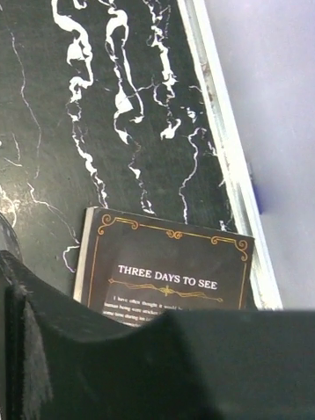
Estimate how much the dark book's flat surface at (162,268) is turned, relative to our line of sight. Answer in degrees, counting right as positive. 31
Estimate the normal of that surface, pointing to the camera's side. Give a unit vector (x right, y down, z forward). [0.51, -0.06, -0.86]
